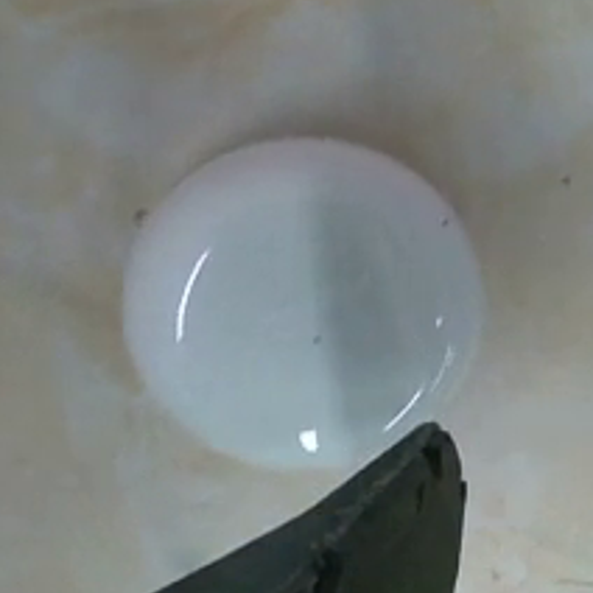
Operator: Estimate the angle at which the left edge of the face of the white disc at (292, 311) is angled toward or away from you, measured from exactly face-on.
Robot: toward by 3 degrees
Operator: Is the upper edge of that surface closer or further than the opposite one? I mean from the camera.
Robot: closer
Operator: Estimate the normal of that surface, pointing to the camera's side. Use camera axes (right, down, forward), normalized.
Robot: (0.05, 0.40, -0.92)
